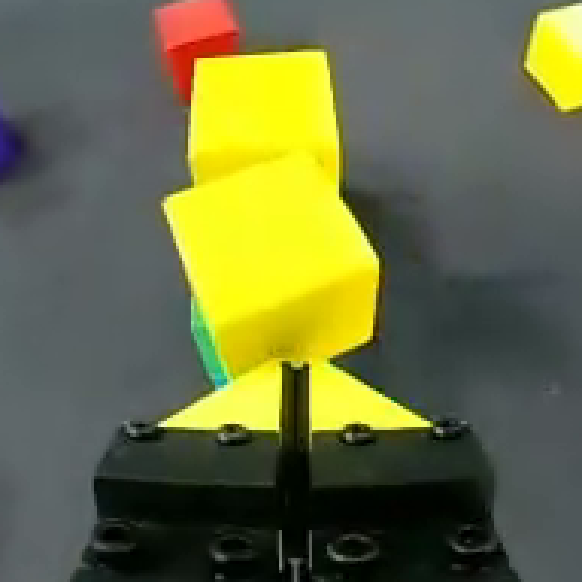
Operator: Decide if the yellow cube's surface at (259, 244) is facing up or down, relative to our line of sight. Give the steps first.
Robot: Normal (right, down, forward): [-0.07, -0.48, -0.87]
Result: Up.
